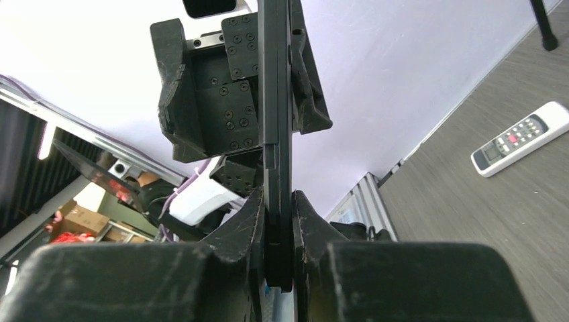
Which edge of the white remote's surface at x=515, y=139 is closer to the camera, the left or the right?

Right

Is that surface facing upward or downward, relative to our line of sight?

Up

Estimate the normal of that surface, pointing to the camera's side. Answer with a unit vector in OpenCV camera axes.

x=-0.84, y=-0.48, z=-0.24

